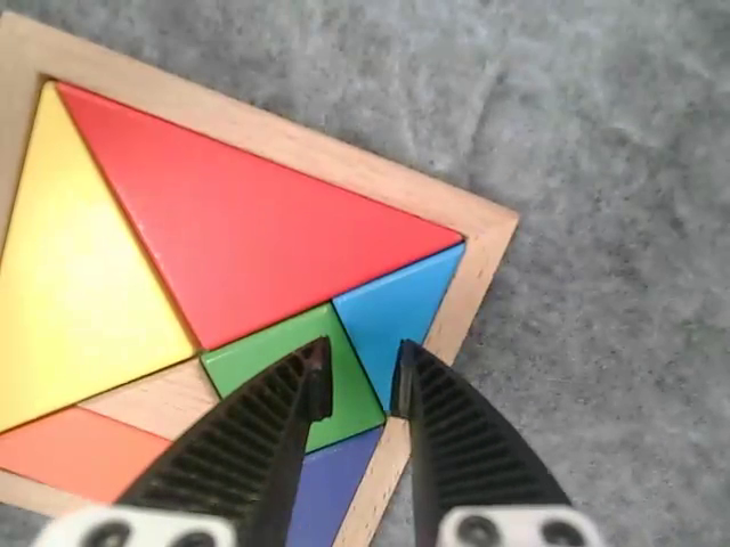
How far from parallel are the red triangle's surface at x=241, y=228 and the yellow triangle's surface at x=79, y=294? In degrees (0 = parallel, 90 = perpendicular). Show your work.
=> Normal (right, down, forward): x=0.00, y=0.23, z=-0.97
Other normal: x=0.02, y=0.23, z=-0.97
Result: 1°
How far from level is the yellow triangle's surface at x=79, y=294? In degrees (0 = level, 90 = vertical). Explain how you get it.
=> Normal (right, down, forward): x=0.02, y=0.23, z=-0.97
Up: x=0.00, y=0.26, z=-0.97
Result: 2°
